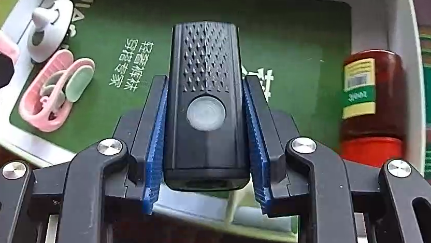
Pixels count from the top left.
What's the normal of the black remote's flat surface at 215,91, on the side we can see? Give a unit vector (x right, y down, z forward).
[-0.03, -0.39, -0.92]

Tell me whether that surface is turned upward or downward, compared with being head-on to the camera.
Upward.

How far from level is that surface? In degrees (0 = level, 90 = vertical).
6°.

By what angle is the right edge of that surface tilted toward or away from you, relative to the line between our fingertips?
Toward me by 4°.

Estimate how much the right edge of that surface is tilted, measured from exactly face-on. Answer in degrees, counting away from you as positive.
-2

